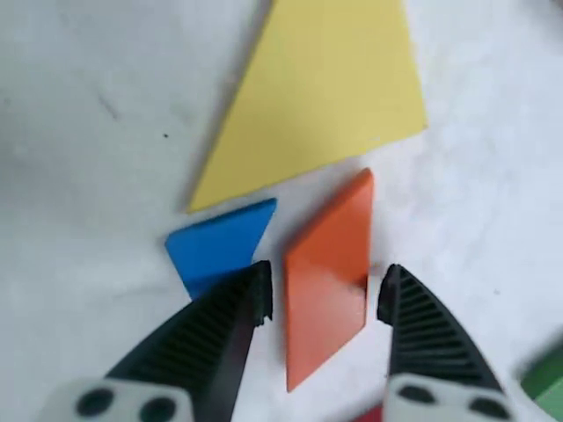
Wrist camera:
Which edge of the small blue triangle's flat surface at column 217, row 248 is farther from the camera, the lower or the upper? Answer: the lower edge
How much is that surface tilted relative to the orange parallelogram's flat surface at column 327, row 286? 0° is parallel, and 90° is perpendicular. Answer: 11°
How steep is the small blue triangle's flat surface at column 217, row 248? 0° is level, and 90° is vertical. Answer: 1°
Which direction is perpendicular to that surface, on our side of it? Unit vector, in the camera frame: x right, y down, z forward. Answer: [0.00, 0.34, -0.94]
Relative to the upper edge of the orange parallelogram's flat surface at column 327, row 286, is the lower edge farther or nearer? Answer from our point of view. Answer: farther
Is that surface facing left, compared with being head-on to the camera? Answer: no
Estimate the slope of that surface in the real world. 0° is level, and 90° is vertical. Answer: 12°
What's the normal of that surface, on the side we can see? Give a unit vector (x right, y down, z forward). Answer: [0.20, 0.35, -0.91]
